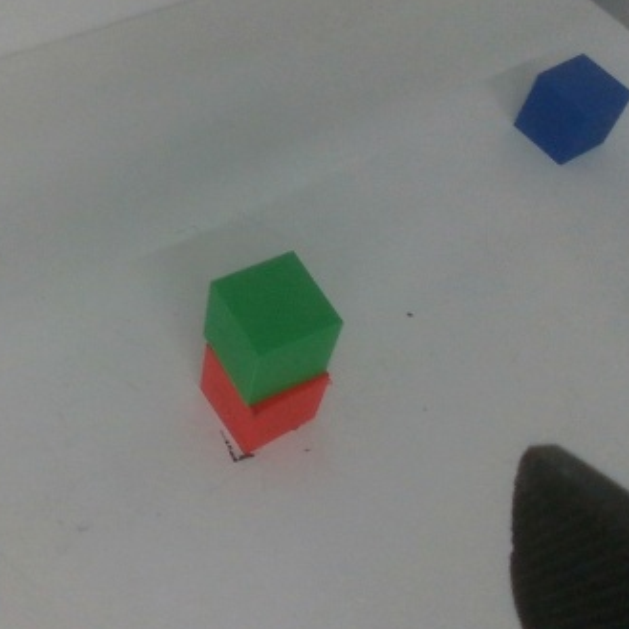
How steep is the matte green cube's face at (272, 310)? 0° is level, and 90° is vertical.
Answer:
1°.
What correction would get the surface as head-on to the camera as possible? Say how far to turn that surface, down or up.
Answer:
Turn it 33° down.
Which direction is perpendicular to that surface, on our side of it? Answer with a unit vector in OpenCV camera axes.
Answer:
(0.14, -0.54, -0.83)
